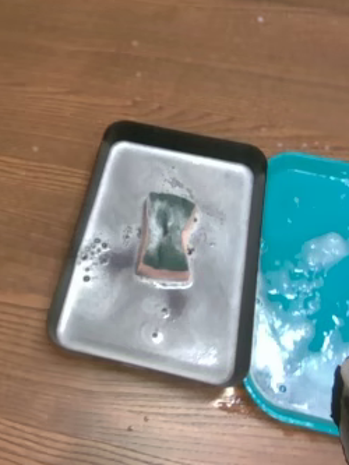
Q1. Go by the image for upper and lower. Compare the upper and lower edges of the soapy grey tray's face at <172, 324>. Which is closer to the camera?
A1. the lower edge

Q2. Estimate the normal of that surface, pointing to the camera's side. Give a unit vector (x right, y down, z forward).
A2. [0.11, -0.46, -0.88]

